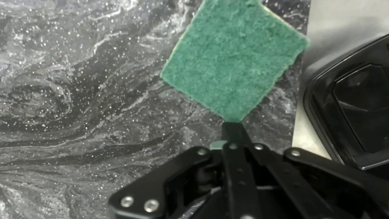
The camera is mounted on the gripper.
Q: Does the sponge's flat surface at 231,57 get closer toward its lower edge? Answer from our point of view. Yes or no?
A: No.
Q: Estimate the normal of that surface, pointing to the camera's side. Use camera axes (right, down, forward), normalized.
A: [-0.14, 0.41, -0.90]
